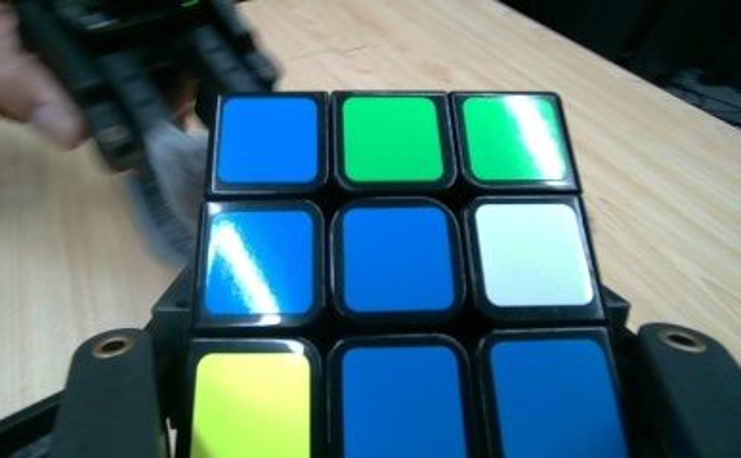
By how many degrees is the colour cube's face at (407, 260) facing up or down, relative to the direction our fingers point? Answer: up by 35°
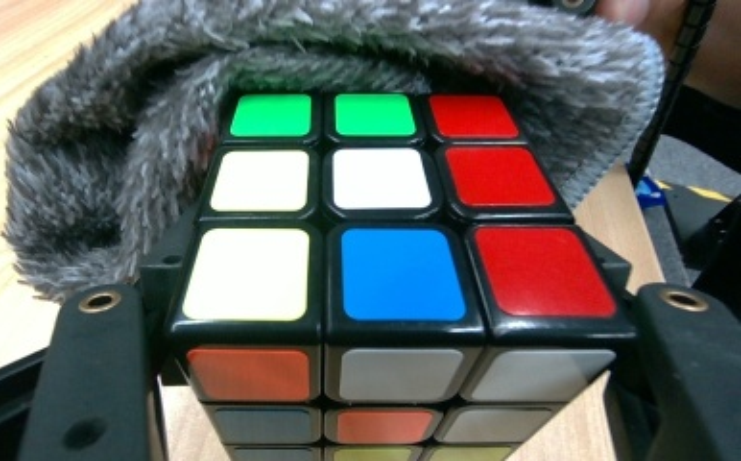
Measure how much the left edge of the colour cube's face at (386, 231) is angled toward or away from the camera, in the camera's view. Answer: toward the camera by 7°
